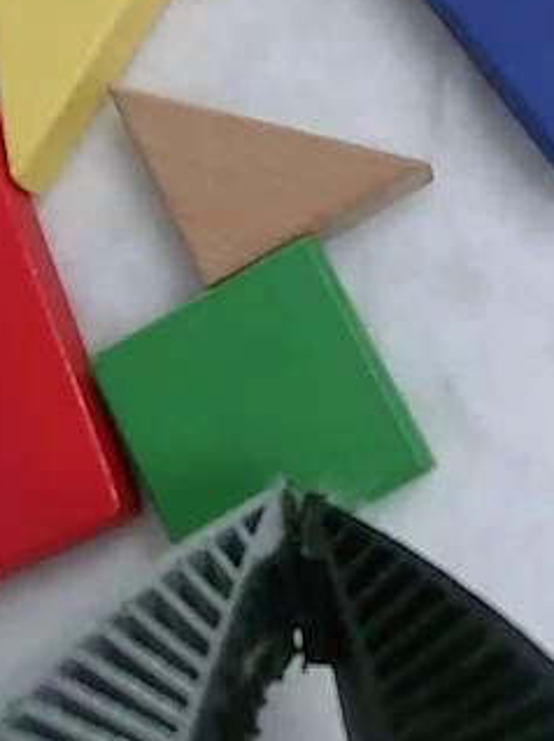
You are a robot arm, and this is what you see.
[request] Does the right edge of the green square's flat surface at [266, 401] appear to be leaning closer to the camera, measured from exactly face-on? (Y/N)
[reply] Y
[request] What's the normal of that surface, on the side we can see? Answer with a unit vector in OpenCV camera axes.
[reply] (-0.28, -0.09, -0.96)
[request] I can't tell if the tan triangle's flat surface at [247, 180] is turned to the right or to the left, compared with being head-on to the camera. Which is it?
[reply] to the left
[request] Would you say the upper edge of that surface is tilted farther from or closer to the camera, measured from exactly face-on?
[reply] farther from the camera
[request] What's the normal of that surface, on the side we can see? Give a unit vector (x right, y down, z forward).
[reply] (-0.19, -0.22, -0.96)
